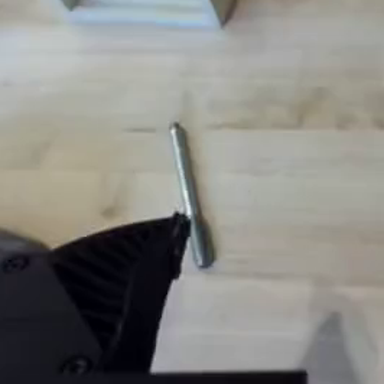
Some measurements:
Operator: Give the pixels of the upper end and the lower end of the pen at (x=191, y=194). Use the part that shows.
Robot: (x=174, y=121) and (x=207, y=267)
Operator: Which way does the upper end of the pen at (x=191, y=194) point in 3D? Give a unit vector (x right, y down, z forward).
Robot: (-0.19, -0.84, 0.51)
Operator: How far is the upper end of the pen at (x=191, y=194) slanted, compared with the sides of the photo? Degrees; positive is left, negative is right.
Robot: 13
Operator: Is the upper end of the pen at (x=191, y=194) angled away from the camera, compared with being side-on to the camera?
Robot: Yes.
